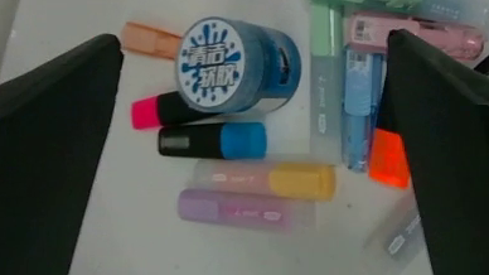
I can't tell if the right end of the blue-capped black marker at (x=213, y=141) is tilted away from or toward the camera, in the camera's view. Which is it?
Toward
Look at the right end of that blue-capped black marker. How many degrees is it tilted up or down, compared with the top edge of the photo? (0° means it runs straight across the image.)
0°
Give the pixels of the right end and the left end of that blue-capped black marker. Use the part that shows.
(x=266, y=141) and (x=158, y=141)
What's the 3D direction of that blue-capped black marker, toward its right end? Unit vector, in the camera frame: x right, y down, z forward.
[0.80, 0.00, -0.60]
